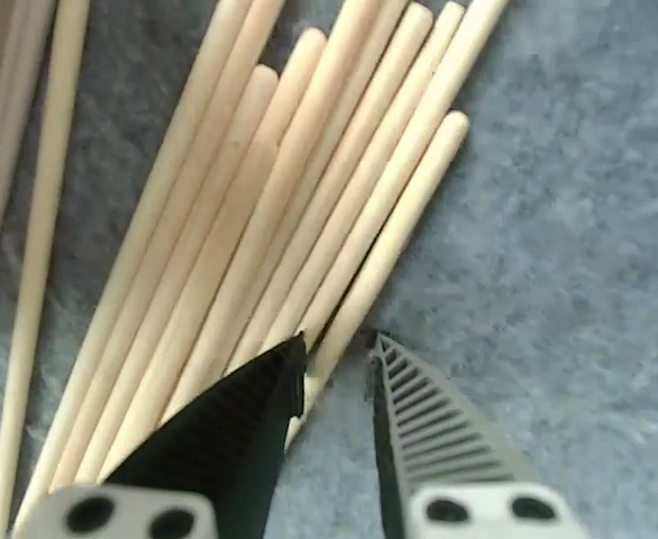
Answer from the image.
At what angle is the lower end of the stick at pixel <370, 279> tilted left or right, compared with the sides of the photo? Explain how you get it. Ends: lower <282, 442>; upper <462, 113>
Result: Left by 29°.
